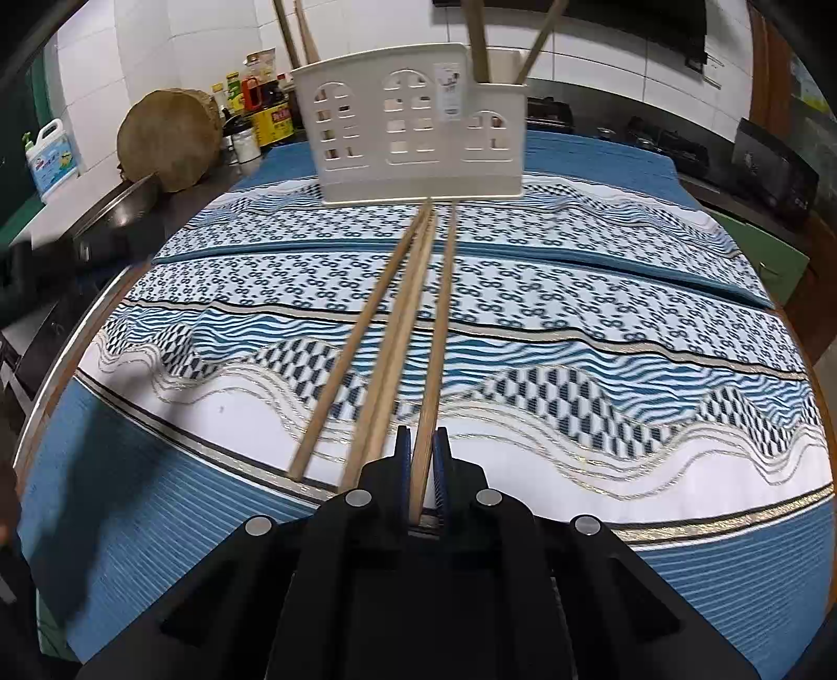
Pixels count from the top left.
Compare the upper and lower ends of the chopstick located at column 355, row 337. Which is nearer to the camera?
The lower end.

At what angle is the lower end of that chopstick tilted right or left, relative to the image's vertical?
Left by 26 degrees.

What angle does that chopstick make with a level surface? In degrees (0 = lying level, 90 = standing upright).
0 degrees.

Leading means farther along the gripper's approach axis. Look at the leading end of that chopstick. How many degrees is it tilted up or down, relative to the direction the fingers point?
Up by 40 degrees.

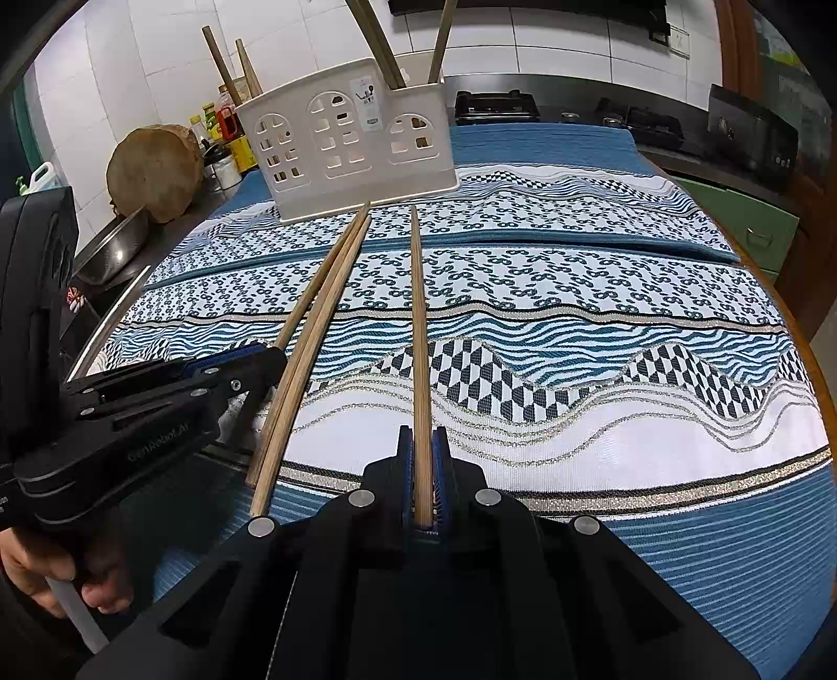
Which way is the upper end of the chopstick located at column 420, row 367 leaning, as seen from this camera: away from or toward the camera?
Away from the camera.

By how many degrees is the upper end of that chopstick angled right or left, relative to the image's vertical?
Left by 2 degrees.

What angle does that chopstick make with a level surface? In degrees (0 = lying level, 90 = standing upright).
1 degree.

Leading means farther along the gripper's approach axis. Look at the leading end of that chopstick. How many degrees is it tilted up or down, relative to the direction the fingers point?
Up by 36 degrees.

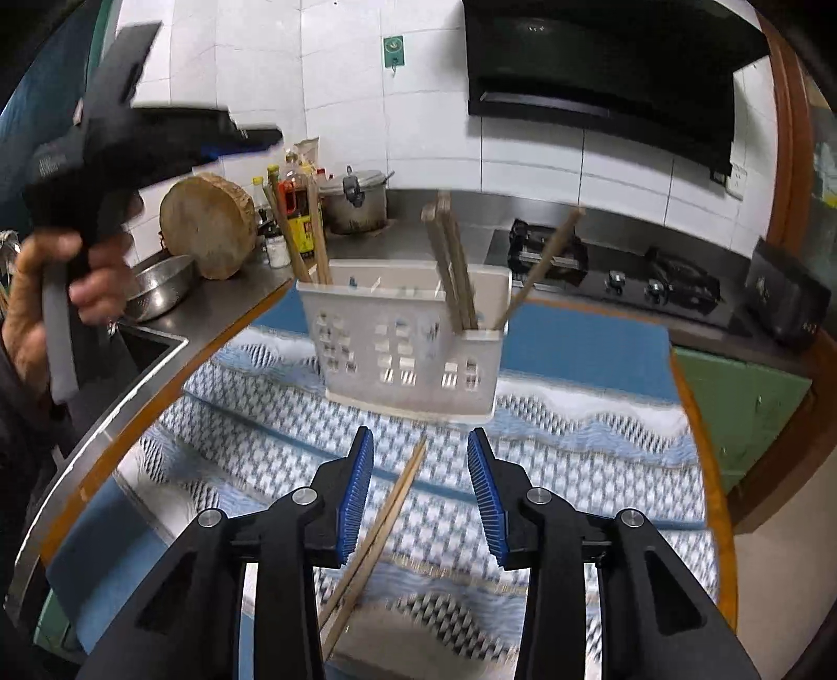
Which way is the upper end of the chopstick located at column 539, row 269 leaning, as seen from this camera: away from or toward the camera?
Toward the camera.

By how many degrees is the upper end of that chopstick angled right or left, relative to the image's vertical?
Right by 35 degrees.

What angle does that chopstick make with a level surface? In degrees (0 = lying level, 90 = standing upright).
65 degrees.

